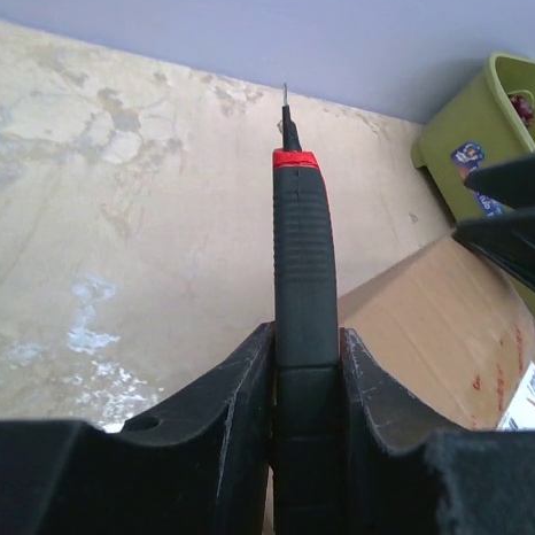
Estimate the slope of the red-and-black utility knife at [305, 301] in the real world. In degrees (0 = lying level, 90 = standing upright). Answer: 6 degrees
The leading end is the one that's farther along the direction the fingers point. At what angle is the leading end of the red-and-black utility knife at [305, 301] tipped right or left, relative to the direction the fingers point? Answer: Left by 4 degrees
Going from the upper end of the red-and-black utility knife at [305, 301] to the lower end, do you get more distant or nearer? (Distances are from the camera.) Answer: Nearer
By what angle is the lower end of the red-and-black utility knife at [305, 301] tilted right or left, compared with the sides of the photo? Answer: Right by 2 degrees
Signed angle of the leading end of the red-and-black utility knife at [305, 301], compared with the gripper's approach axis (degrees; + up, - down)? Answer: 22
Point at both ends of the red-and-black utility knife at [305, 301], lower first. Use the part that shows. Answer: [314, 531] and [297, 87]
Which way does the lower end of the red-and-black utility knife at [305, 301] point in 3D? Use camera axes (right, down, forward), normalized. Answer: x=0.01, y=0.94, z=-0.33
